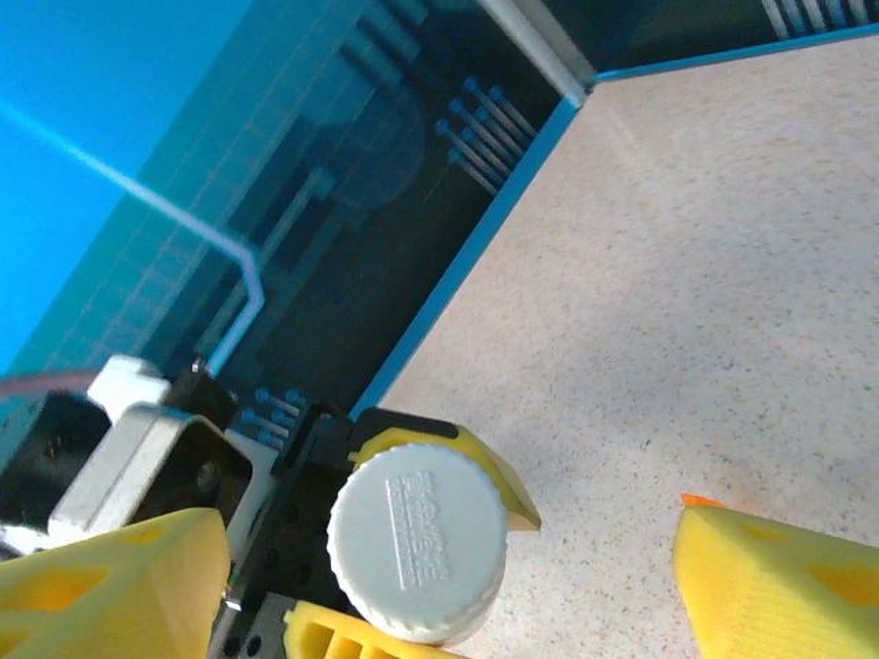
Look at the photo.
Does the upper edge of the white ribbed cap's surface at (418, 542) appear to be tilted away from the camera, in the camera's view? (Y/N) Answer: Y
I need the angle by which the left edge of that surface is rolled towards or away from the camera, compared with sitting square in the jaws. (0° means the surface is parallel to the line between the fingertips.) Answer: Away from the camera by 1°
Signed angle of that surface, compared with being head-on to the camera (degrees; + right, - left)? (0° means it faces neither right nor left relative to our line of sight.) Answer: -4
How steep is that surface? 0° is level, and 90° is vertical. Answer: 45°
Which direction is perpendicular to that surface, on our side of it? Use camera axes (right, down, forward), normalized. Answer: [-0.04, -0.53, -0.85]
